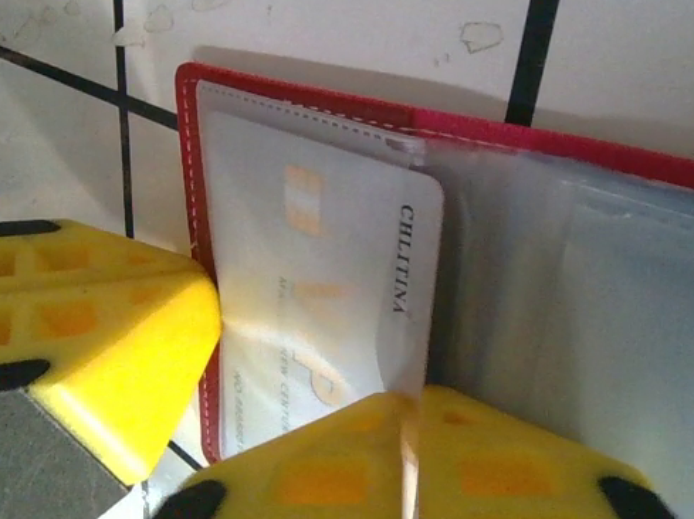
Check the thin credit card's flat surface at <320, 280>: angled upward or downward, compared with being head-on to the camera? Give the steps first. Normal (right, down, forward): (-0.67, 0.31, -0.67)
Result: Down
